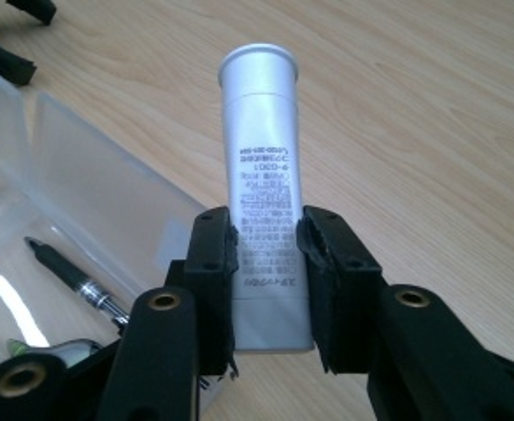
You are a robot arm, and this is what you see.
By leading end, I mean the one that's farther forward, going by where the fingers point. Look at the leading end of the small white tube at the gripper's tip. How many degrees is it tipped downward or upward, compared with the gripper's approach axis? 55 degrees upward.
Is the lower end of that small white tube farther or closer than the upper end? Closer.
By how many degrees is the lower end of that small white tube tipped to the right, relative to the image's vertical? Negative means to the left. 3
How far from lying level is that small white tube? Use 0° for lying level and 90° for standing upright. 15 degrees.
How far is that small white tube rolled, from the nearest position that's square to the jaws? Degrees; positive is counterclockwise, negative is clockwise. 2
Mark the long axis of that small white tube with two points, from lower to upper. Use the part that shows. 274,351 and 256,44
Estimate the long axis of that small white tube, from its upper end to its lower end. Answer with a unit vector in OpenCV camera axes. (0.05, 0.96, -0.29)
